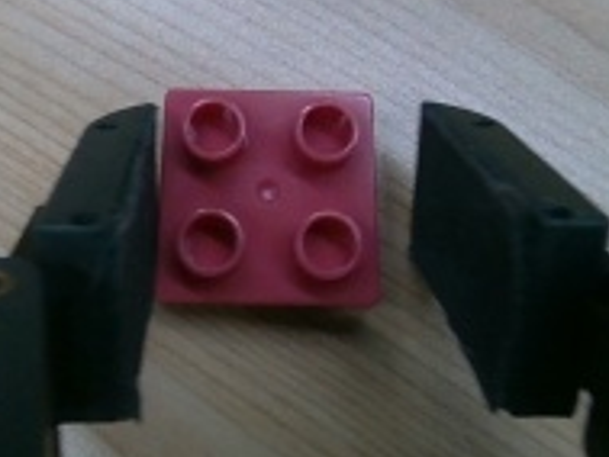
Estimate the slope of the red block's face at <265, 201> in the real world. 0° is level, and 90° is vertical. 4°
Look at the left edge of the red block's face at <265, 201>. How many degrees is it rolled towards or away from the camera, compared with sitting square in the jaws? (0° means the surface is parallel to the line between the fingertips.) Away from the camera by 3°
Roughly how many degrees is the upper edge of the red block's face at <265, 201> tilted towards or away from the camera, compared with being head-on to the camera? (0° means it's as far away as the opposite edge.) Away from the camera by 8°
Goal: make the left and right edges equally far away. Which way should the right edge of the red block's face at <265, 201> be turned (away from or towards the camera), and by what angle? 0°
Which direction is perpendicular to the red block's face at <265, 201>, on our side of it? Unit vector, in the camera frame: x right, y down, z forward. [0.06, -0.10, -0.99]
